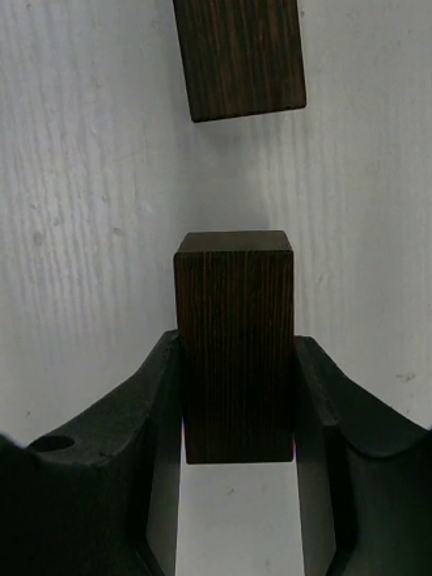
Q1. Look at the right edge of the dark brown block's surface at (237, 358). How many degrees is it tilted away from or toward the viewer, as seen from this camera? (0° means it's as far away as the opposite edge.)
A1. 2 degrees away from the viewer.

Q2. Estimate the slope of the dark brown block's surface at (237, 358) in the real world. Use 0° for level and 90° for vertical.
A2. 7 degrees.

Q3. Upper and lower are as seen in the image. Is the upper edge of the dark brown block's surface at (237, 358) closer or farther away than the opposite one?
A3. Closer.

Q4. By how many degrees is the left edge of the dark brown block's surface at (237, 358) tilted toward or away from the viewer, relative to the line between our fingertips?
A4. 3 degrees toward the viewer.

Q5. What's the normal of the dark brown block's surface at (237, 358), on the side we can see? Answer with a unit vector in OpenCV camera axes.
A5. [-0.01, 0.21, -0.98]

